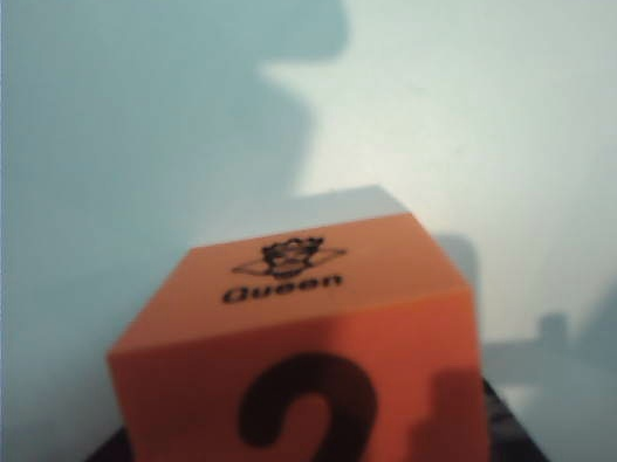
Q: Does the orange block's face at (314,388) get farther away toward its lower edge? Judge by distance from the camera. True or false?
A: True
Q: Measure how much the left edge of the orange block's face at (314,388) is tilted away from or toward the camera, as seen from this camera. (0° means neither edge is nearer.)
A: 0°
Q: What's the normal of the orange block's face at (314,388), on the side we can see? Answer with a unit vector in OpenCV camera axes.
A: x=-0.02, y=0.27, z=-0.96
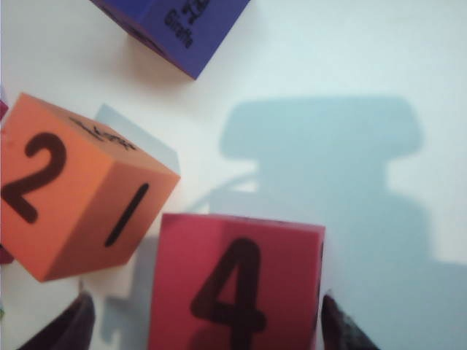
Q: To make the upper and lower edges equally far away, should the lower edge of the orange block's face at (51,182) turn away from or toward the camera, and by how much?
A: Turn it away from the camera by 6°
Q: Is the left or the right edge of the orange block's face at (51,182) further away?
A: Left
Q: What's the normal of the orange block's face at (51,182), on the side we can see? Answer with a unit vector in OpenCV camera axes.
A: x=-0.28, y=-0.10, z=-0.95
